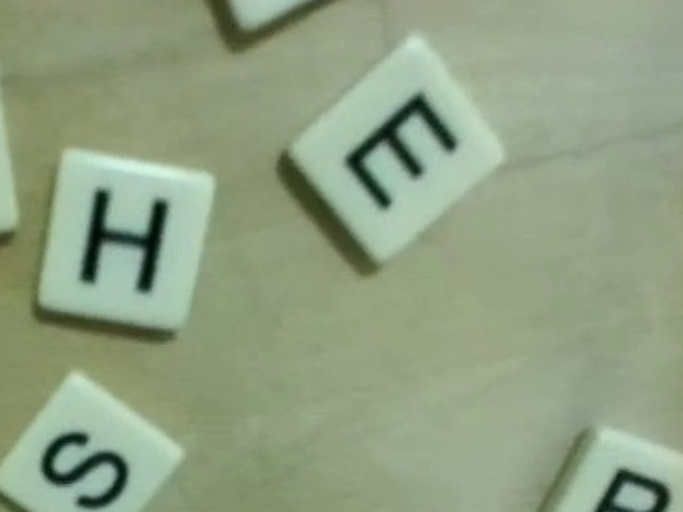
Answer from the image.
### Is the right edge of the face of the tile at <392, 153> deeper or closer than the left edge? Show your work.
Normal (right, down, forward): (0.20, 0.14, -0.97)
Result: Deeper

